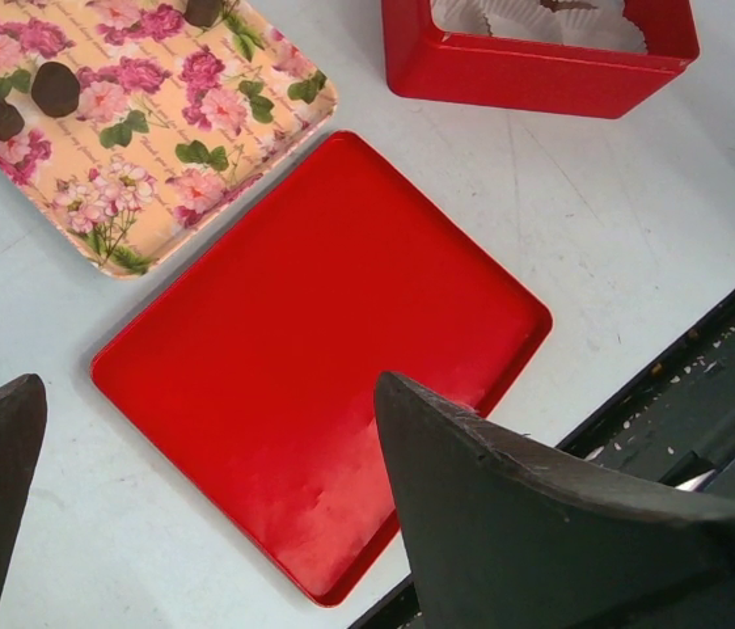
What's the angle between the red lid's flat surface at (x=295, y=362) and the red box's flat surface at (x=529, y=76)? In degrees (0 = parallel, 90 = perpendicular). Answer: 90 deg
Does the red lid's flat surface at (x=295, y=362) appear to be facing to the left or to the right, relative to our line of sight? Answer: right
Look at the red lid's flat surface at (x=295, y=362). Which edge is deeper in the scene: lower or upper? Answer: upper
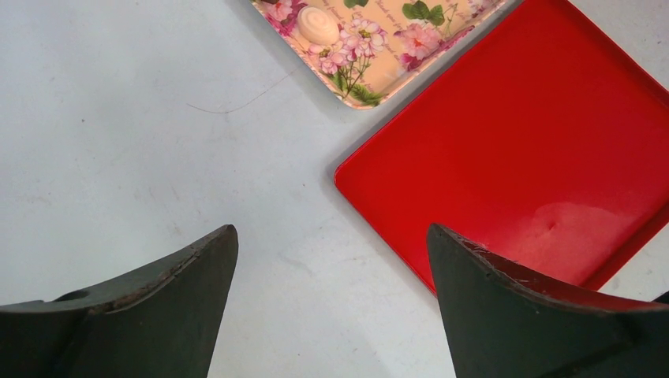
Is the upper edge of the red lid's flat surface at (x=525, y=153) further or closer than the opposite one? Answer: further
